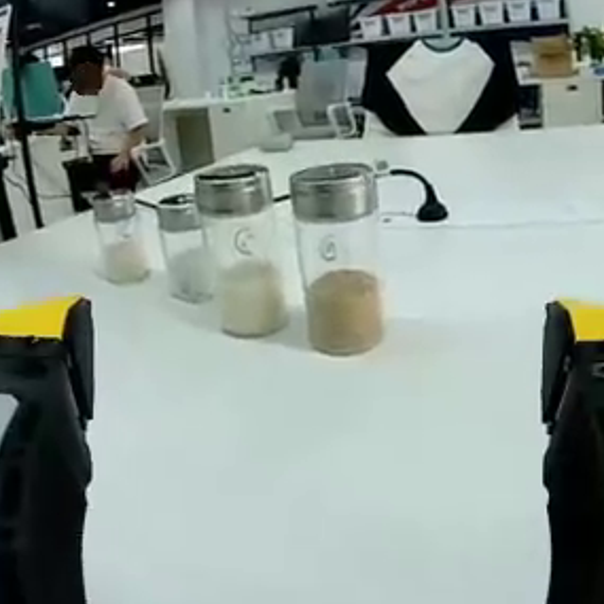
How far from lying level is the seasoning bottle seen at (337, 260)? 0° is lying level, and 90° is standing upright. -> 88°
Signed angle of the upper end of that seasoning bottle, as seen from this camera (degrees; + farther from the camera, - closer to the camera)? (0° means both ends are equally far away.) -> -24
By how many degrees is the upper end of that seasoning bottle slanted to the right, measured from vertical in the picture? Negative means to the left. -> -5
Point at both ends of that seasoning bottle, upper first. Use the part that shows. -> (328, 165) and (345, 355)
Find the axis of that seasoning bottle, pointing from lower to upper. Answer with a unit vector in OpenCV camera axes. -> (-0.10, -0.88, -0.47)
